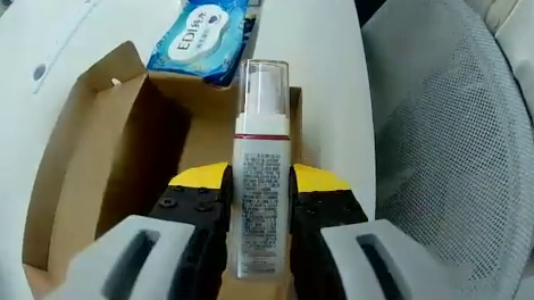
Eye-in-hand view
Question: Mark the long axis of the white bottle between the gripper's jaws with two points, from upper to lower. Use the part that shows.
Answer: [267, 61] and [256, 279]

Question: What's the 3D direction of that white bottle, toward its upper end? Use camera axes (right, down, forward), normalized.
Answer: x=0.04, y=-1.00, z=0.09

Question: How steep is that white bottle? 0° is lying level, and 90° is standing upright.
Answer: 12°.

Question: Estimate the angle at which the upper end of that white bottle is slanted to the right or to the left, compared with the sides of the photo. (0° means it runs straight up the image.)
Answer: 3° to the right.

